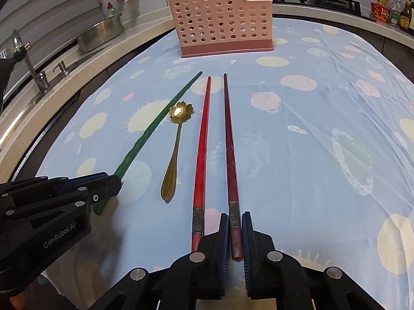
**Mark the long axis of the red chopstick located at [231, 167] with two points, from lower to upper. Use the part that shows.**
[238, 261] and [225, 73]

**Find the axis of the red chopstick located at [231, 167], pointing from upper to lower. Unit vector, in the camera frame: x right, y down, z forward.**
[-0.03, 0.74, -0.67]

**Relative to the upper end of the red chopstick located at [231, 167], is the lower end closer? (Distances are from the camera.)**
Yes

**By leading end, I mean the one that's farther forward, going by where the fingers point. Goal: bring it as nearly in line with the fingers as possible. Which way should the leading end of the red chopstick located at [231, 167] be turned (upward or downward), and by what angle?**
Turn it down by 38°

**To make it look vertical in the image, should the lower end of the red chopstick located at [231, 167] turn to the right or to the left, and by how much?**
Turn it left by 4°

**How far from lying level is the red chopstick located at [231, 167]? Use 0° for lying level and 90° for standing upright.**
1°

